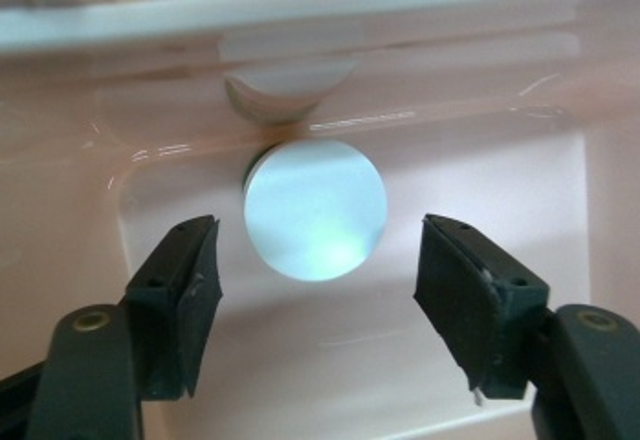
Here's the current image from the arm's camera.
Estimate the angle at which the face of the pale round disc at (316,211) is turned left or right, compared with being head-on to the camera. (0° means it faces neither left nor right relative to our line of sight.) Right by 11°
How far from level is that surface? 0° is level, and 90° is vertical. 2°
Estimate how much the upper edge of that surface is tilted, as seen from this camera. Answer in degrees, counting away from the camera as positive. -7
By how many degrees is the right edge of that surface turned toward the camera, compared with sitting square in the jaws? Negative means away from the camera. -6
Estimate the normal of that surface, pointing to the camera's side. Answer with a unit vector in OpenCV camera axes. (0.19, 0.15, -0.97)
